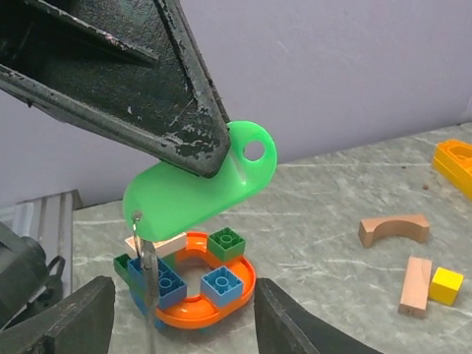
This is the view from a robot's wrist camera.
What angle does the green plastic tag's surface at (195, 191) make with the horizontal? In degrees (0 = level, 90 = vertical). 49 degrees
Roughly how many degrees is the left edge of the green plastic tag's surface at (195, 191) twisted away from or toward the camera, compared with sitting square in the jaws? 11 degrees away from the camera
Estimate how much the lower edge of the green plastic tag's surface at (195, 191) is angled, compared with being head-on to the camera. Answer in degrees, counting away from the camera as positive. -6
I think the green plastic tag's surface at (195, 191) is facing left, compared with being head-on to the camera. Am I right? yes
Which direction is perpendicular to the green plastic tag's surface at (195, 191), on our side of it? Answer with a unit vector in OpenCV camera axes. x=-0.11, y=-0.14, z=-0.98
